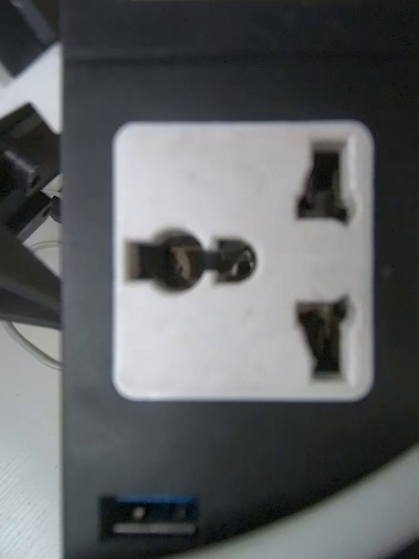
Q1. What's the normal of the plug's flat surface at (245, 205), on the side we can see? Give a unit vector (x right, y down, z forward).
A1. x=-0.08, y=-0.02, z=-1.00

